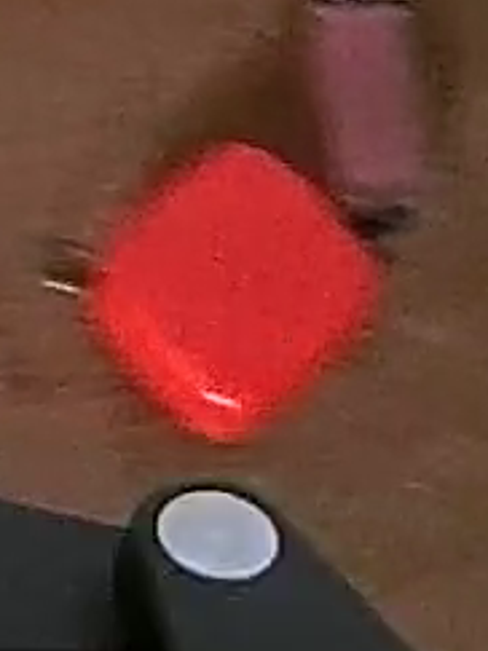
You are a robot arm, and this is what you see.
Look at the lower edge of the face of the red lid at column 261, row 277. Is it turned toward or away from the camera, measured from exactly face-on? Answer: toward
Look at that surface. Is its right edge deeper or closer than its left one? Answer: deeper
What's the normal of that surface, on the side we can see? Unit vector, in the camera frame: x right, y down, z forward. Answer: (0.17, -0.51, -0.84)
